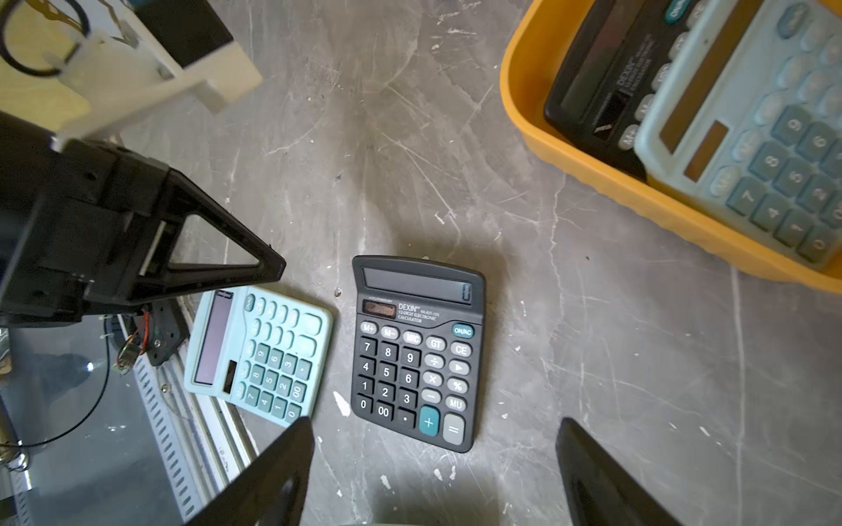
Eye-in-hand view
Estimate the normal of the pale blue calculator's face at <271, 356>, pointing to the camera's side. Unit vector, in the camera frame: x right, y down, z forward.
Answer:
[-0.24, -0.07, -0.97]
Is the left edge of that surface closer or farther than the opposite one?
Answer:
farther
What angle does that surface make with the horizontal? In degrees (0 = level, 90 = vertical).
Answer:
8 degrees
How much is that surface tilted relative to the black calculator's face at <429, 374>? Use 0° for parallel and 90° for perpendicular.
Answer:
11 degrees
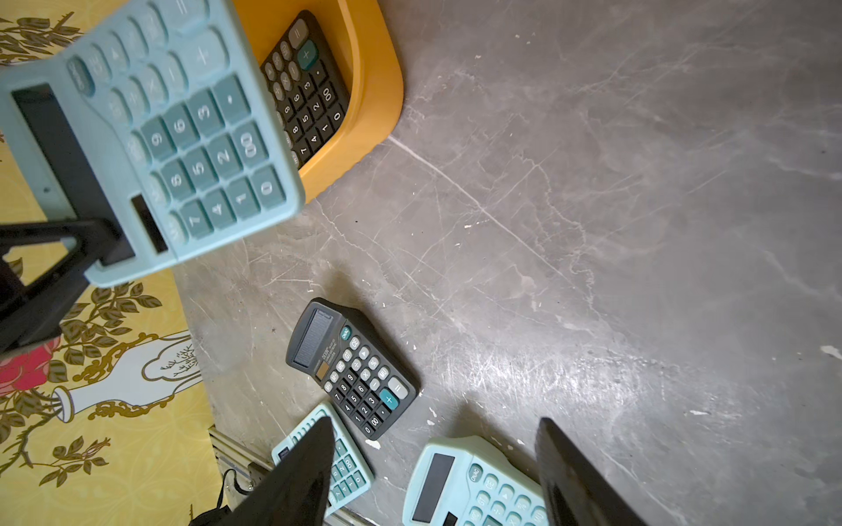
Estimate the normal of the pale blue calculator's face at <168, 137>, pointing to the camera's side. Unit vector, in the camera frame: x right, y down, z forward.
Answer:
[-0.27, 0.32, -0.91]
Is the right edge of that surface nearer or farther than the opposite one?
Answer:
nearer
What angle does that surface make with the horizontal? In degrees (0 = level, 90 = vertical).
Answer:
20 degrees
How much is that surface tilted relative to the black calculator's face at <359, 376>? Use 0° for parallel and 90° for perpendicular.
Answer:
12 degrees
